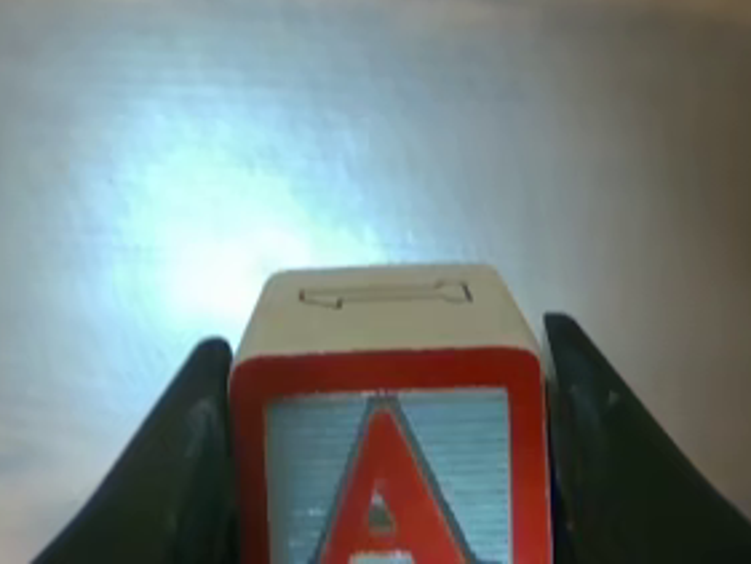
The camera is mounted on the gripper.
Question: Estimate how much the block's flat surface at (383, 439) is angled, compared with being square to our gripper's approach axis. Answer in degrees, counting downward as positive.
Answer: -27

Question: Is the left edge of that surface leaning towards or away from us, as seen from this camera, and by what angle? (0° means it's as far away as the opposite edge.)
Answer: 2 degrees towards

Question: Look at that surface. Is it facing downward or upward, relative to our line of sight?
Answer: down

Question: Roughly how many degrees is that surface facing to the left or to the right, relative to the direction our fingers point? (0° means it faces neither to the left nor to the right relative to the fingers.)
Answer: 0 degrees

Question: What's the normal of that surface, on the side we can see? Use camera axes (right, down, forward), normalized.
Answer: (0.02, 0.18, -0.98)

